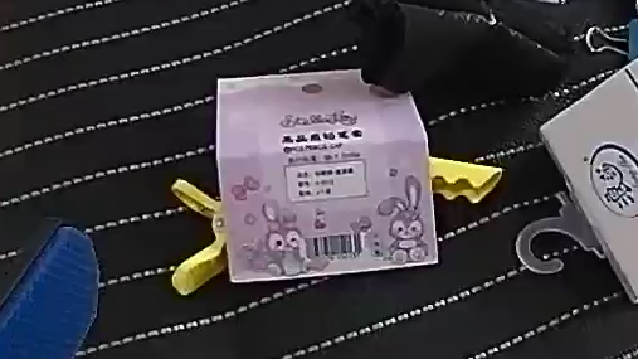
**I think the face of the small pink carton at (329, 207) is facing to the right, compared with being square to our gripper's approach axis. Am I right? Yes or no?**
yes

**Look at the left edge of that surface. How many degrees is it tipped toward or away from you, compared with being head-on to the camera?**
toward me by 4 degrees

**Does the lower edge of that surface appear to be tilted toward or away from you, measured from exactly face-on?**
away from me

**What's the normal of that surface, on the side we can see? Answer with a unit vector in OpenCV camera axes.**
x=0.05, y=0.12, z=-0.99

